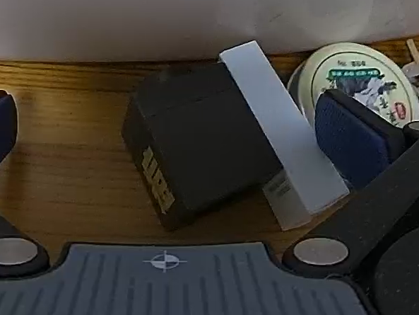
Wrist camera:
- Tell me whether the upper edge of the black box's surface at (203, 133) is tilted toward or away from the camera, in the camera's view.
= Away from the camera
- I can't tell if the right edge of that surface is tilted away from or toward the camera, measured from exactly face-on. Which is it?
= Away from the camera
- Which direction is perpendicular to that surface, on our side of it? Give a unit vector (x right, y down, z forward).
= x=0.27, y=-0.31, z=-0.91
